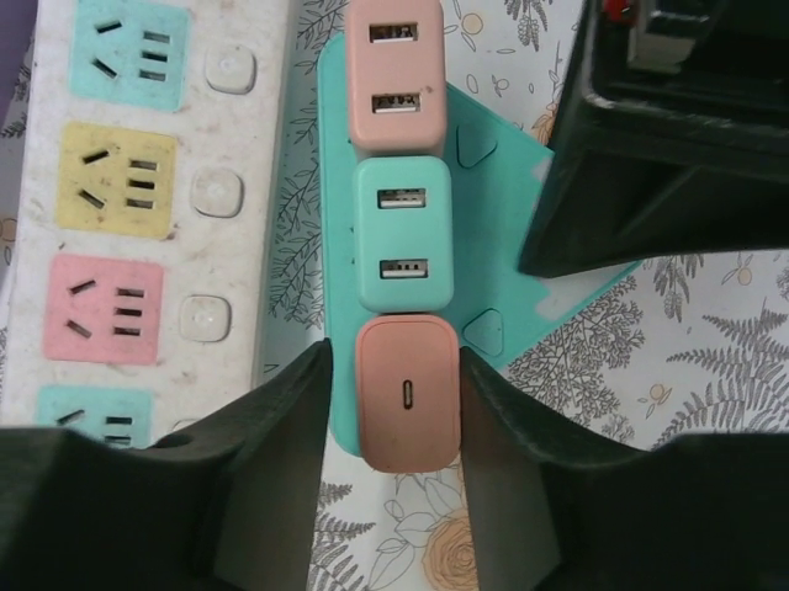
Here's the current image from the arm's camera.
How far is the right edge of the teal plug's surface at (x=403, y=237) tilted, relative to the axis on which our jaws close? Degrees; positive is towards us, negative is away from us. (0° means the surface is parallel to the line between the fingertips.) -2
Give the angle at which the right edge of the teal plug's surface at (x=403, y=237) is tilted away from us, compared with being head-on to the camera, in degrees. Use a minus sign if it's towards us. 2
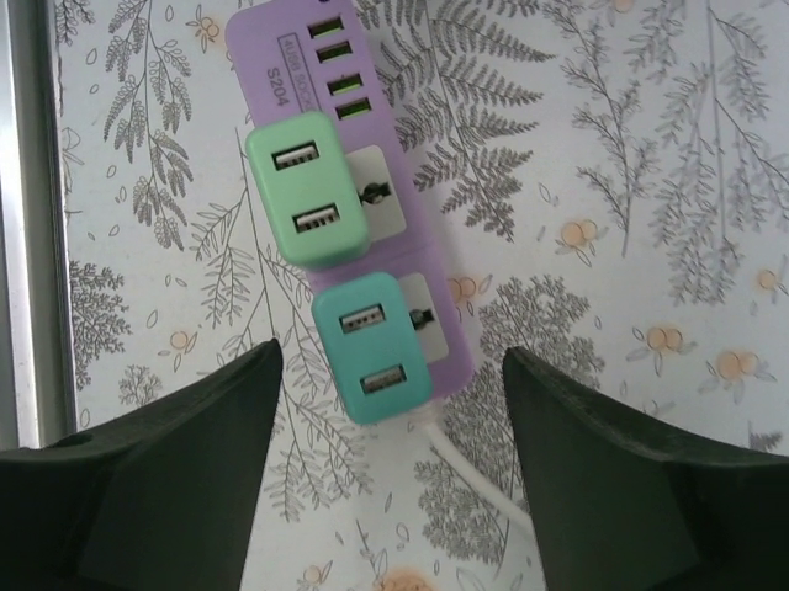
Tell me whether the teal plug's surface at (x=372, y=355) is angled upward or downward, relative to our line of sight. down
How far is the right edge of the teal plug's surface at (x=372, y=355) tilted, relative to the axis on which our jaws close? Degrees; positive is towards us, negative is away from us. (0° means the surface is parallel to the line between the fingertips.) -5
